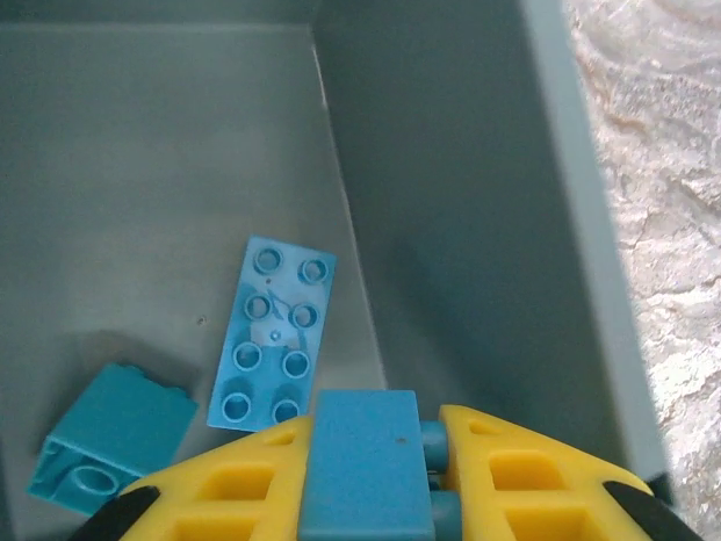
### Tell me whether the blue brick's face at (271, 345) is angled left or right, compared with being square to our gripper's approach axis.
Right

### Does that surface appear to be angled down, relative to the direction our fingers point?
No

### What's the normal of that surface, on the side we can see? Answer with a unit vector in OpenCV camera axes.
(0.28, -0.12, -0.95)

